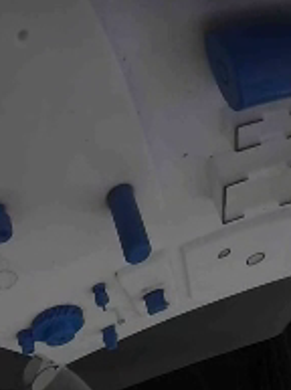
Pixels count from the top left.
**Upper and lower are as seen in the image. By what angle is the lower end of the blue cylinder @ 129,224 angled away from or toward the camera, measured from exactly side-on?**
29° toward

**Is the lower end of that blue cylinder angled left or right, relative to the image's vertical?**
right

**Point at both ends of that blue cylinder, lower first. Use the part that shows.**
141,262 and 116,186

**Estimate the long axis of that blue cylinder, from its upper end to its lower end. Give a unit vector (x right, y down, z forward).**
[0.33, 0.78, -0.52]

